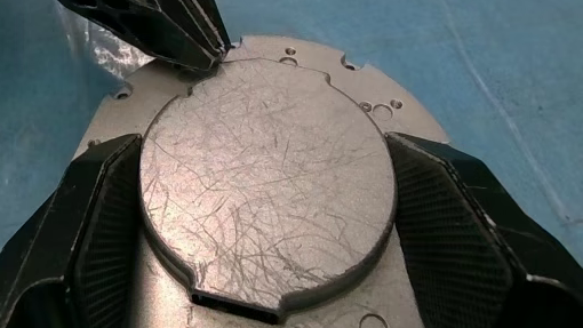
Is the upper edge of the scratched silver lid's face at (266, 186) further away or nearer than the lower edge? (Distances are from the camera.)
Further away
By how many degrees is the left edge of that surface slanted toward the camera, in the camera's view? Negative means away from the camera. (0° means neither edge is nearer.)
6
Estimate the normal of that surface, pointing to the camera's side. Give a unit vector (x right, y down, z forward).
(0.13, -0.53, -0.84)
